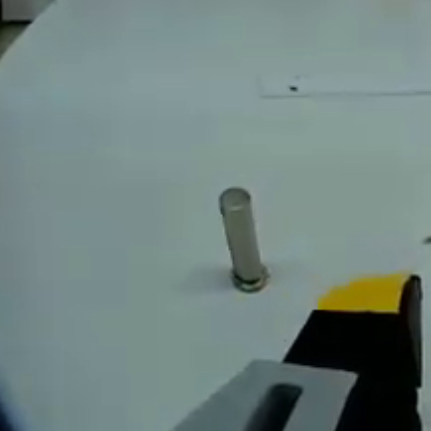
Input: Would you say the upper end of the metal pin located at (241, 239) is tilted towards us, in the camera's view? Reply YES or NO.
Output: YES
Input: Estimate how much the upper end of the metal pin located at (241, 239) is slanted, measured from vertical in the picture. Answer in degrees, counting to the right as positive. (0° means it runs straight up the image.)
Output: -11
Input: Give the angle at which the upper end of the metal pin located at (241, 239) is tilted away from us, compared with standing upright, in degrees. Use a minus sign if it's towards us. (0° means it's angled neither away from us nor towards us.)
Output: 2
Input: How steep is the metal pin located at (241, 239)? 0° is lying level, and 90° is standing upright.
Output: 88 degrees.
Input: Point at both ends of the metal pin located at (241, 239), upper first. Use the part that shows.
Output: (233, 187) and (253, 291)
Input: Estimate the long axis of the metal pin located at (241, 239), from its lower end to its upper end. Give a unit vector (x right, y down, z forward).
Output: [-0.13, -0.76, -0.64]
